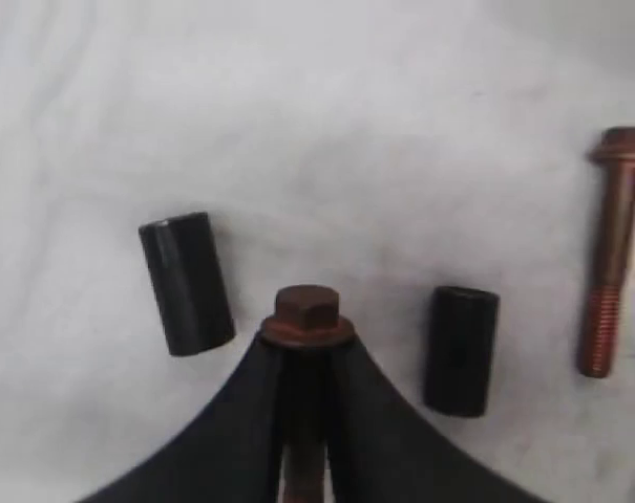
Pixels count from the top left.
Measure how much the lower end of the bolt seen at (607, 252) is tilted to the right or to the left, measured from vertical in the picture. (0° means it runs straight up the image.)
4° left.
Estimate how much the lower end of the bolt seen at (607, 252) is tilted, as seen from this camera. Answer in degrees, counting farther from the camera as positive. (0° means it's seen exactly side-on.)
7
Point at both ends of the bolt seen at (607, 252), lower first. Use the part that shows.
(597, 378) and (617, 127)
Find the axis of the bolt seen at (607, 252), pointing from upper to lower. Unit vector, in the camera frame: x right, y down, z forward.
(-0.02, 0.99, 0.15)
